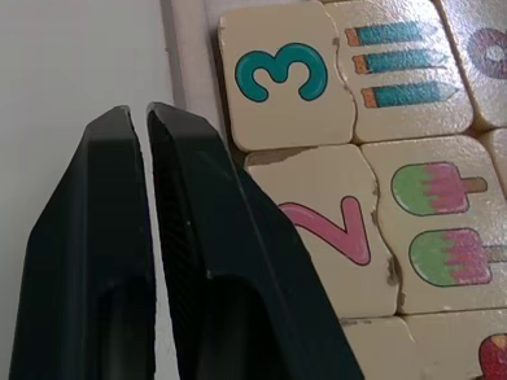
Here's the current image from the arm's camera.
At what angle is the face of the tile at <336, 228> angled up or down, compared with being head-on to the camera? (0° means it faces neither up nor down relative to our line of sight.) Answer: 4° up
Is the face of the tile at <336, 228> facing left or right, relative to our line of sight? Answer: right
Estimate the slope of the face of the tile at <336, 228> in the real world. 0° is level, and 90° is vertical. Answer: 1°
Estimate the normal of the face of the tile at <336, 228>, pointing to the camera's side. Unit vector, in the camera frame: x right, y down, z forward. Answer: [0.20, -0.12, -0.97]
